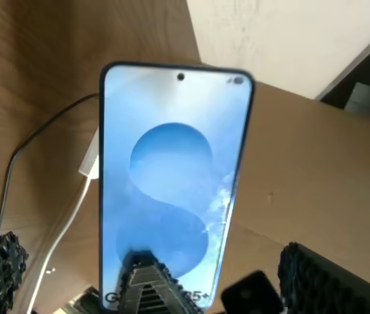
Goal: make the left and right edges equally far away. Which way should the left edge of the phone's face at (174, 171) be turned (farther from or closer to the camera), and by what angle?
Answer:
turn it farther from the camera by 8°
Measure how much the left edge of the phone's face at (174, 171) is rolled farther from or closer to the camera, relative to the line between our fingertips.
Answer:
closer by 3°
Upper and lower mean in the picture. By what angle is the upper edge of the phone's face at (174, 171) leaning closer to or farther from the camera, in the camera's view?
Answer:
closer by 25°
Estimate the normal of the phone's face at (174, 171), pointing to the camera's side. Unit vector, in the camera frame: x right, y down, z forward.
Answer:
x=0.16, y=0.38, z=-0.91
